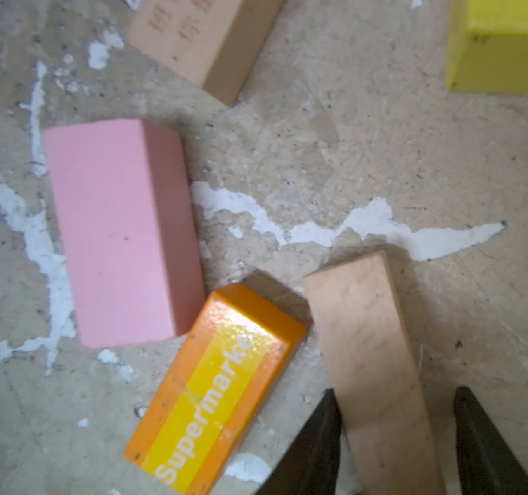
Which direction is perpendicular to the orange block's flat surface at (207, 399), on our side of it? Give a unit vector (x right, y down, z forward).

[-0.43, 0.06, -0.90]

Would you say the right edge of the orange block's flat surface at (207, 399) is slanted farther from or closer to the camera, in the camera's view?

closer

